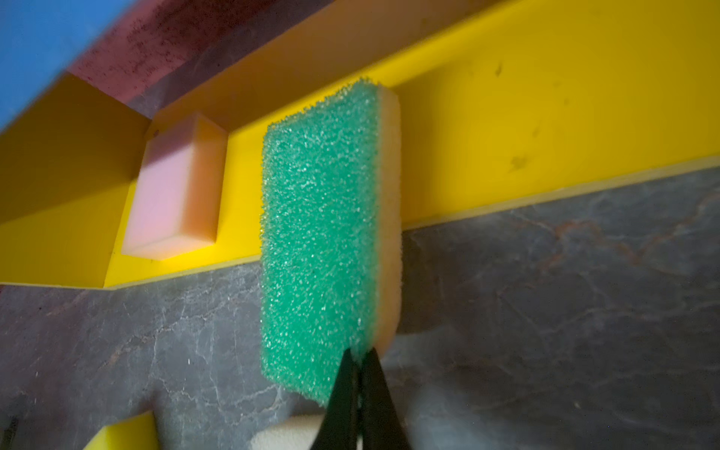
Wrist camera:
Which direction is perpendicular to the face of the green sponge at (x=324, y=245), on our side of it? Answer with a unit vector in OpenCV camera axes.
(-0.54, -0.11, -0.84)
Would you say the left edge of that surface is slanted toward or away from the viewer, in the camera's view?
Away from the viewer.
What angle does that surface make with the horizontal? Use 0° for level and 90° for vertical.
12 degrees.
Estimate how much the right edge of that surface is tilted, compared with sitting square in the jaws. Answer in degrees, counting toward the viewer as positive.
34
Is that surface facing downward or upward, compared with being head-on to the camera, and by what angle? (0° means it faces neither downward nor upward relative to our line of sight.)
4 degrees upward.
